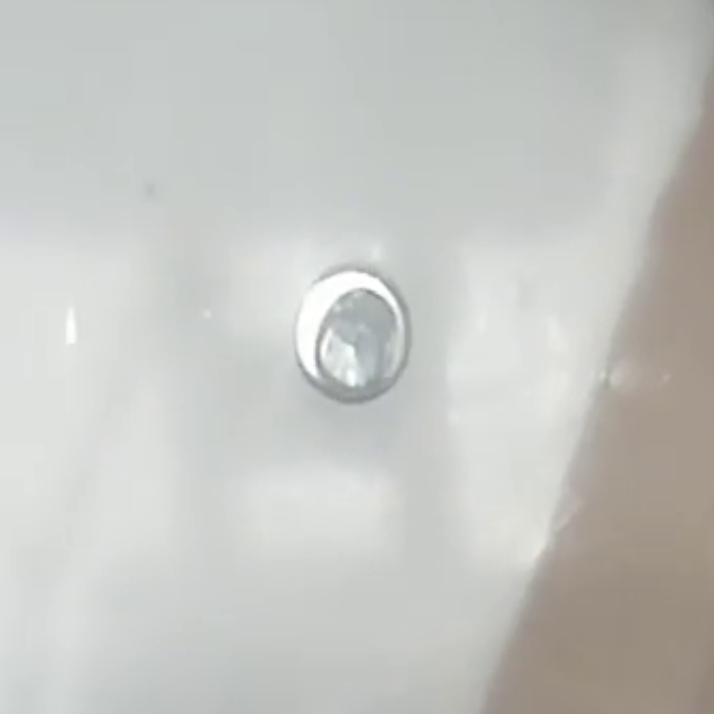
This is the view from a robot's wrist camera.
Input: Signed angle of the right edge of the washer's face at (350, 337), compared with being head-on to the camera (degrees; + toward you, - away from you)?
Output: -2
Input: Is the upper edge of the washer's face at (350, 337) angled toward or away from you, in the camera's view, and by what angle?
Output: 5 deg toward me
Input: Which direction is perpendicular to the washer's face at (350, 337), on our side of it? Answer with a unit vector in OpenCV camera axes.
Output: x=0.03, y=0.10, z=-0.99
